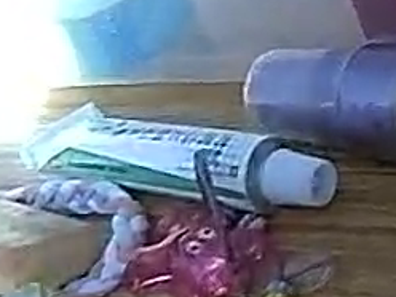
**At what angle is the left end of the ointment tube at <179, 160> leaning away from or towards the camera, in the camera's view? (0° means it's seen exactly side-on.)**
46 deg away from the camera

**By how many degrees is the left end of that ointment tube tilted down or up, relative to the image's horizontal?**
9 deg up

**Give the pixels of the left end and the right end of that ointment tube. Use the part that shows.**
<22, 136> and <337, 185>

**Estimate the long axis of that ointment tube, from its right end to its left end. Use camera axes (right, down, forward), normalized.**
[-0.71, -0.11, 0.69]

